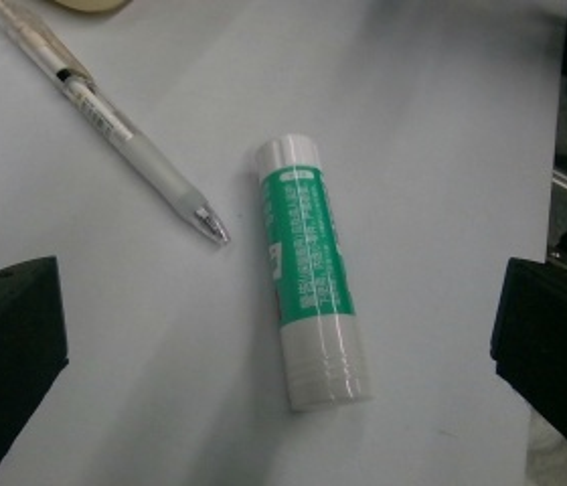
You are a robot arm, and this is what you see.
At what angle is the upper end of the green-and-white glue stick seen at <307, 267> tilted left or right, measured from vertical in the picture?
10° left
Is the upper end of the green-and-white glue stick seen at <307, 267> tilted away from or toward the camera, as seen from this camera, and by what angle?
23° away from the camera
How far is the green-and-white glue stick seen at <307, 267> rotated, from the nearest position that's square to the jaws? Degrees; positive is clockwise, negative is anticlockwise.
-8
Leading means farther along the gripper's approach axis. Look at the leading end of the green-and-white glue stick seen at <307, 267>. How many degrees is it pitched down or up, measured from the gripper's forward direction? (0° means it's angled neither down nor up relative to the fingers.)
47° up
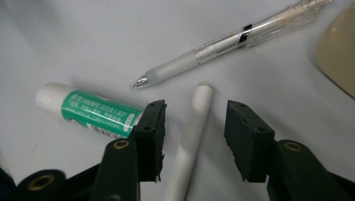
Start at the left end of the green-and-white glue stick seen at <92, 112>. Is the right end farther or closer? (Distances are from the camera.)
closer
